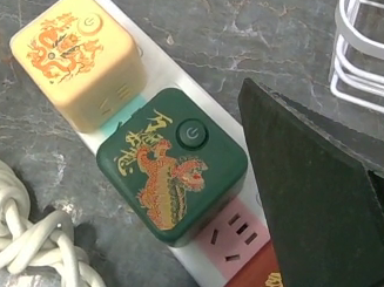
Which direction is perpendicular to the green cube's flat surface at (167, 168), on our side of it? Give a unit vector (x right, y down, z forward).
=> x=-0.05, y=-0.26, z=-0.96
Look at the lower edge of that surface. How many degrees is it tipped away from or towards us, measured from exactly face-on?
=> 12° towards
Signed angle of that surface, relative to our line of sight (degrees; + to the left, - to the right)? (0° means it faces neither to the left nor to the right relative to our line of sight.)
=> 6
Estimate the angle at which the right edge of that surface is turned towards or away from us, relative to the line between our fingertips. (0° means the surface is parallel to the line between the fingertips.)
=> 11° towards
